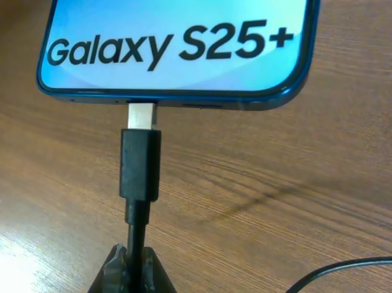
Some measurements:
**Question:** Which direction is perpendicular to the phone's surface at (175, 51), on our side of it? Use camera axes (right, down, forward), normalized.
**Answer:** (-0.24, -0.18, -0.95)

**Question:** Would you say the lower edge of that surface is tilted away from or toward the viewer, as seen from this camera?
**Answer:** toward the viewer

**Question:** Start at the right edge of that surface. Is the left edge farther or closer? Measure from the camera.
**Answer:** farther

